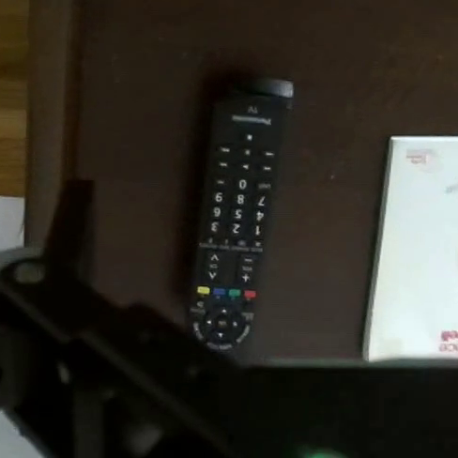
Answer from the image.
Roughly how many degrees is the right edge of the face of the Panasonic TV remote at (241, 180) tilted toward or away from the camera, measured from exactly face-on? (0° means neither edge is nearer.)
Away by 5°
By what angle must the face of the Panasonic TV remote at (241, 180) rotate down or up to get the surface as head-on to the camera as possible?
Turn it up by 21°
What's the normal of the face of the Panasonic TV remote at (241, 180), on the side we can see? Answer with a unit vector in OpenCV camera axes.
x=0.06, y=0.42, z=-0.91
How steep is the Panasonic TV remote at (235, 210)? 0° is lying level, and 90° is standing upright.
4°
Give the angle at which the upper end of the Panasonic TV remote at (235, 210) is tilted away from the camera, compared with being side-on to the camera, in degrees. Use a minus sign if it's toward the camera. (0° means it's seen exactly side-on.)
-21
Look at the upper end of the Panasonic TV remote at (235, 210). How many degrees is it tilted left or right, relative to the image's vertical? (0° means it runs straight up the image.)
Right by 9°
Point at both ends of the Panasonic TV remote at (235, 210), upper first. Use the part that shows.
(256, 76) and (212, 349)
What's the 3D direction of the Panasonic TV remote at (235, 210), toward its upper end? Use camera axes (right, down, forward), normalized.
x=0.15, y=-0.92, z=-0.37
